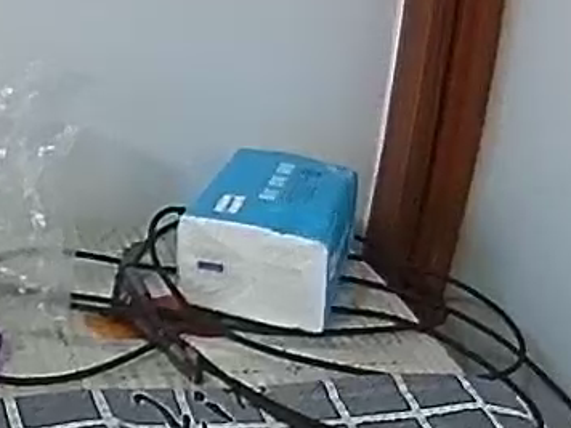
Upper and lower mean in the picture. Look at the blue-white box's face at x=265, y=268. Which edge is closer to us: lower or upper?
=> the upper edge
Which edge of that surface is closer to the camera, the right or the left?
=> the right edge
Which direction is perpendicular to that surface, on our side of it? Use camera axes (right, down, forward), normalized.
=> (-0.17, 0.26, -0.95)
